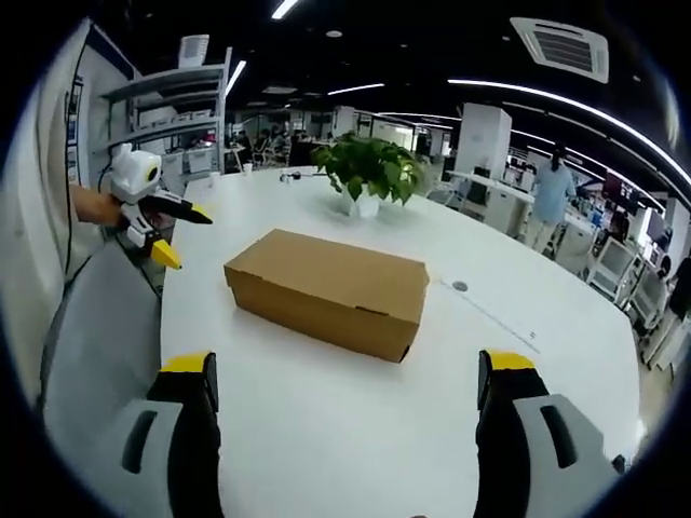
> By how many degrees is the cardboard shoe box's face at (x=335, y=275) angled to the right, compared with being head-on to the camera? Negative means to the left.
5
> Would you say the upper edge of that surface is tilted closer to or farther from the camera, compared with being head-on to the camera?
farther from the camera
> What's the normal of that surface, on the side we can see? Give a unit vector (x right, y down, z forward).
x=0.07, y=-0.86, z=-0.51
